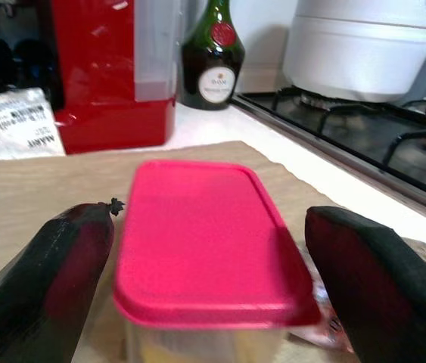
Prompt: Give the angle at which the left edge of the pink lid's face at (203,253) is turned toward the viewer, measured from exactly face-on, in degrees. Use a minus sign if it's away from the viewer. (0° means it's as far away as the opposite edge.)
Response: 8

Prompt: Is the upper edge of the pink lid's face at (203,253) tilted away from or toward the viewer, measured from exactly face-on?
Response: Away.

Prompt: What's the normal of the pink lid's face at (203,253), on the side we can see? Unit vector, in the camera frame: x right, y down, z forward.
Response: (0.11, -0.87, -0.48)

